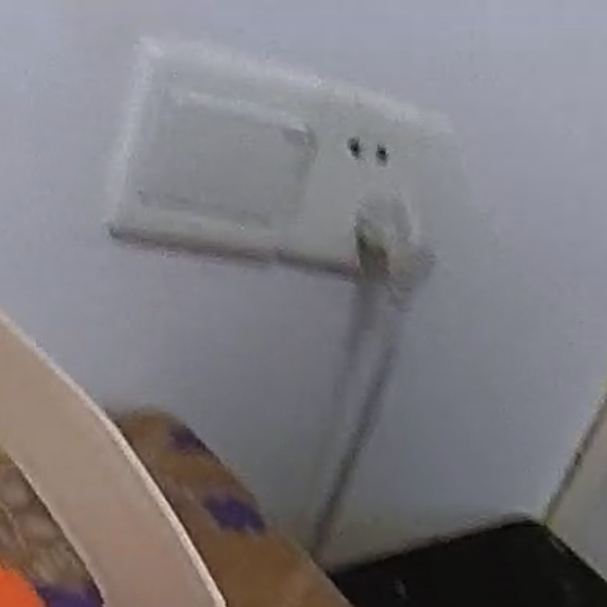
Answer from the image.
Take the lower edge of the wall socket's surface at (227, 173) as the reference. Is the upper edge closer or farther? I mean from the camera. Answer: closer
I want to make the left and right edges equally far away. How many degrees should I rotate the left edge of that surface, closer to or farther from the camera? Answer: turn it farther from the camera by 35°
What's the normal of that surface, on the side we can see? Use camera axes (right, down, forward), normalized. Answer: (0.57, 0.44, -0.69)
